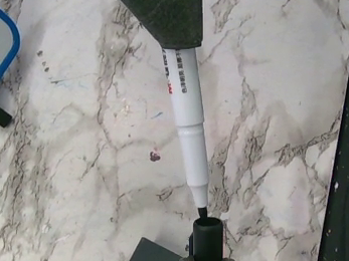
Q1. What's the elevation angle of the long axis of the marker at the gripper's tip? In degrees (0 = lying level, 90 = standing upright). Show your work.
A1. Ends: upper [178, 47]; lower [203, 217]
Axis, lower to upper (right, down, forward): (-0.15, -0.97, -0.21)
Up: (-0.27, -0.42, -0.87)
Result: 39°

